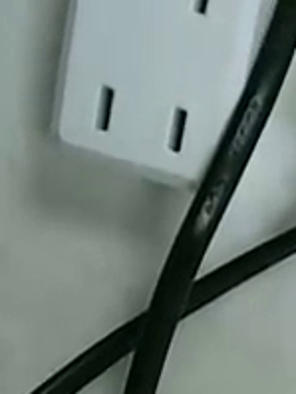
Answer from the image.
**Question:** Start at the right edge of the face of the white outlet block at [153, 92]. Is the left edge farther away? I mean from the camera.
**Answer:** Yes

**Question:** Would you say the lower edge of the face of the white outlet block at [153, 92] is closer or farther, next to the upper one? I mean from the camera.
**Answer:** Closer

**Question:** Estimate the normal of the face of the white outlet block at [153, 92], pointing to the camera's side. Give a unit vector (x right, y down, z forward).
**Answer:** (-0.23, -0.13, -0.96)

